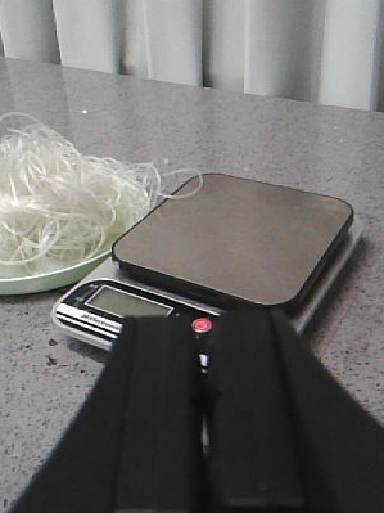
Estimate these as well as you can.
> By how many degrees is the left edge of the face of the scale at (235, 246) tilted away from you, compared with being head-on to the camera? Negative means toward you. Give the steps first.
Normal (right, down, forward): x=-0.05, y=-0.82, z=-0.57
Result: 1
